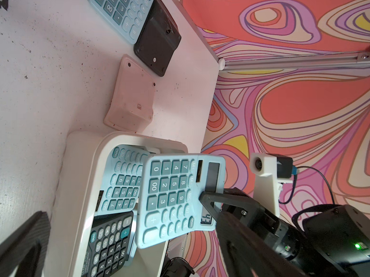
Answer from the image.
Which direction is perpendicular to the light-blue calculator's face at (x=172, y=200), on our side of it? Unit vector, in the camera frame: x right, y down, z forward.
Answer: (0.70, 0.15, -0.70)
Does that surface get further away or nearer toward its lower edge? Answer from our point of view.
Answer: Further away.
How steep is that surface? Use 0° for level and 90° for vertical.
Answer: 17°.
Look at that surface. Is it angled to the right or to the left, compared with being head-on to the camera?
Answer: Right.
